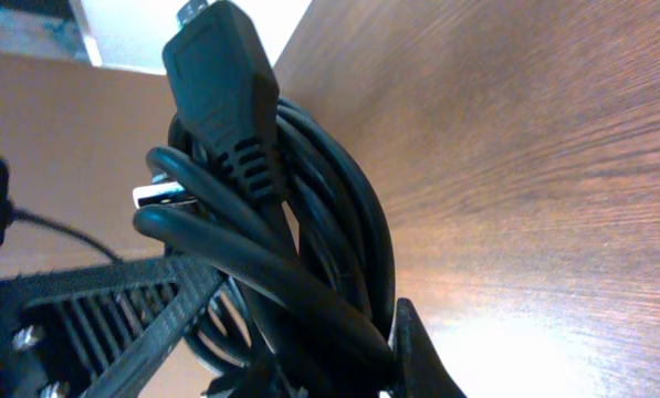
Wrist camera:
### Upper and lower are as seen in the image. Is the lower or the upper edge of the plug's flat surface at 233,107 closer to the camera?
lower

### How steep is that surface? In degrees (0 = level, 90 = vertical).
51°

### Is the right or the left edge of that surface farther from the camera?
left

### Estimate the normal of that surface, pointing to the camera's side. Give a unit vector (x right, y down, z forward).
(-0.25, -0.16, -0.95)

